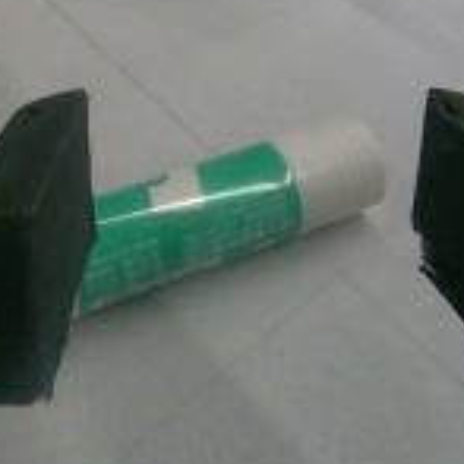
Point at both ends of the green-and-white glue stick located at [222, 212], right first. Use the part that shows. [380, 150] and [62, 273]
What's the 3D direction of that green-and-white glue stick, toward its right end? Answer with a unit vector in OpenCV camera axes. [0.88, -0.35, 0.31]
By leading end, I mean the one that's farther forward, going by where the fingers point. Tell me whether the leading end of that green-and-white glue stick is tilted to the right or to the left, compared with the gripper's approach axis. Right.
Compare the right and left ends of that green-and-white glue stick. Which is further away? Right.
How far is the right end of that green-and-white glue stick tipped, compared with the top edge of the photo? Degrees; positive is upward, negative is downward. 21
